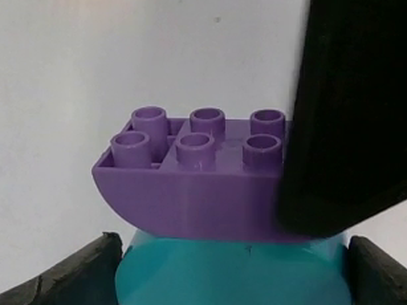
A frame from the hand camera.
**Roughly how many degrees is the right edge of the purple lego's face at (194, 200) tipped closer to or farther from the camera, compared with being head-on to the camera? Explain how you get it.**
Normal (right, down, forward): x=-0.22, y=0.43, z=-0.88
Result: closer by 15 degrees

